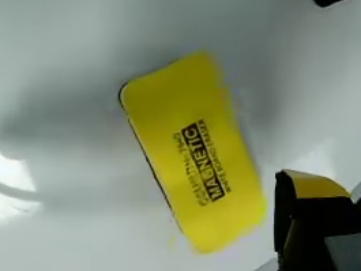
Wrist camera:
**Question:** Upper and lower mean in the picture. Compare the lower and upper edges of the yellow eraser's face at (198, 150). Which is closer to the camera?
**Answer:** The upper edge

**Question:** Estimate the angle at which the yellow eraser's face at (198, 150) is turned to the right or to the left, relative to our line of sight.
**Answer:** 19 deg to the right

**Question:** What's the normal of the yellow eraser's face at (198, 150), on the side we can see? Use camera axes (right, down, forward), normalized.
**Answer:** x=0.27, y=0.13, z=-0.95

